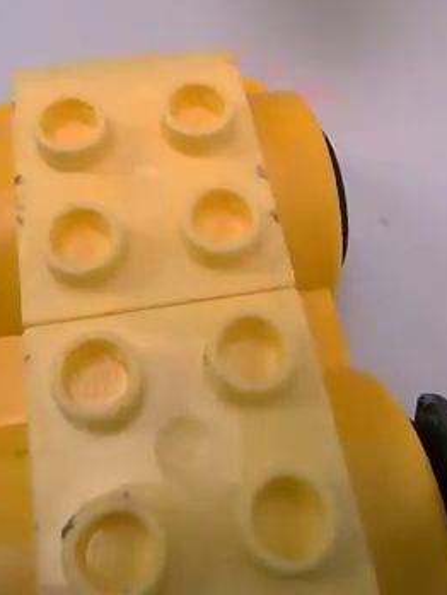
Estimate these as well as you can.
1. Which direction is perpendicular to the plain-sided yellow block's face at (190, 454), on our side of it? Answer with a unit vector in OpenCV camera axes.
[0.08, -0.38, -0.92]
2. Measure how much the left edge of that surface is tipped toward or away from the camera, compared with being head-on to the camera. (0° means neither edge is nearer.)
2° toward
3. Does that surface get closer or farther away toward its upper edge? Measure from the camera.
farther away
